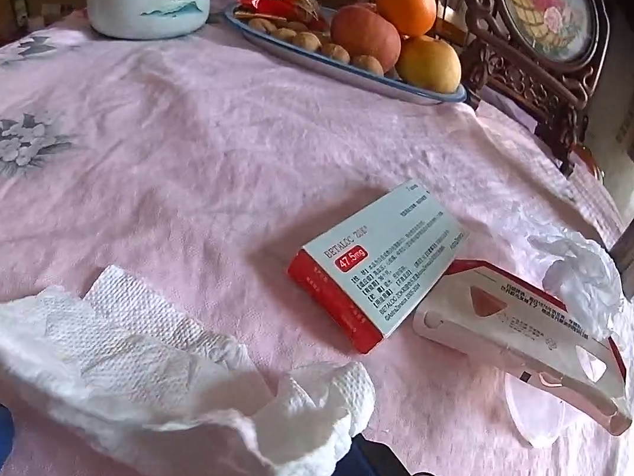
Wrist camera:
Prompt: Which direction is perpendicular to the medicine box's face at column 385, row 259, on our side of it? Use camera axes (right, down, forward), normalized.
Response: [0.34, -0.66, -0.67]

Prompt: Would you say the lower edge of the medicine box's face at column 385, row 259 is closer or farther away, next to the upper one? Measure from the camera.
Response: Closer

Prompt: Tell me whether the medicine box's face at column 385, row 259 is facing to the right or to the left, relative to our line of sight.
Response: To the right

